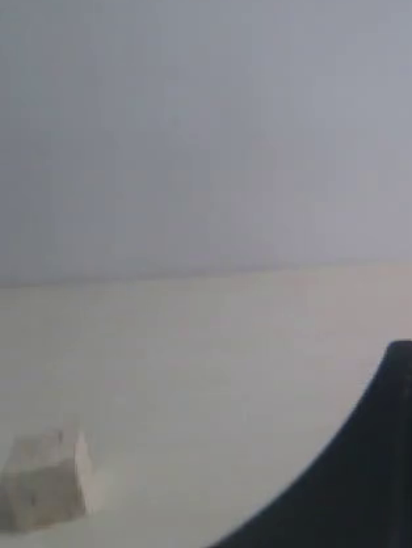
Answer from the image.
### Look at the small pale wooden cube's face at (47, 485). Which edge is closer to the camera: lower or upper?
upper

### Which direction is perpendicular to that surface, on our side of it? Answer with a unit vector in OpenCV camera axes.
(0.08, 0.37, -0.93)

